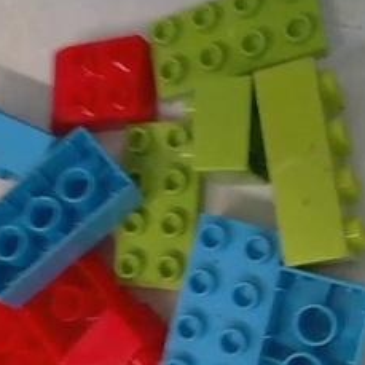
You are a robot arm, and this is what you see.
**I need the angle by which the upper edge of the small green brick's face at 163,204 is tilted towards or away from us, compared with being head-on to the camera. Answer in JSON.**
{"direction": "away", "degrees": 9}

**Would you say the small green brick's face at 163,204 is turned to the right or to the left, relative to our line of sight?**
Left

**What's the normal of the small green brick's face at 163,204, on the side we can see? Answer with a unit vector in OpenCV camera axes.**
x=-0.32, y=-0.17, z=-0.93

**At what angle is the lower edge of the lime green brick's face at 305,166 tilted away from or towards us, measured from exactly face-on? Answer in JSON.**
{"direction": "towards", "degrees": 11}

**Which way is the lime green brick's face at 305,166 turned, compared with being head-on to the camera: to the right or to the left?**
Left

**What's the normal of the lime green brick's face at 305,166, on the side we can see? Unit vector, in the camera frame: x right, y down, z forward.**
x=-0.36, y=-0.16, z=-0.92

